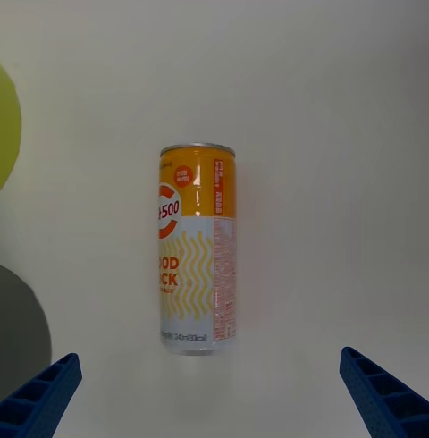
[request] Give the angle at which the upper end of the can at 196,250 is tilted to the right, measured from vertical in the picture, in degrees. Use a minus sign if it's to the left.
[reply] -1
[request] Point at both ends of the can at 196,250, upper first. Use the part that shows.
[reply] 195,143 and 198,355
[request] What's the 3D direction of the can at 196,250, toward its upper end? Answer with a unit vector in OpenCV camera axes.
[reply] x=-0.01, y=-0.99, z=0.11
